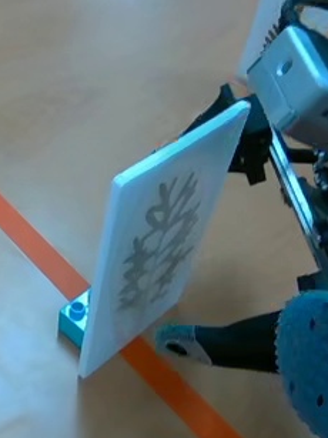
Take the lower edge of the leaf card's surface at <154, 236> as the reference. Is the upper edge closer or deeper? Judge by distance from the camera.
closer
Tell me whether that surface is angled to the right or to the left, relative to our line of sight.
right
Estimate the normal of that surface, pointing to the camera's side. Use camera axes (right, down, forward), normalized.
(0.73, 0.56, -0.40)
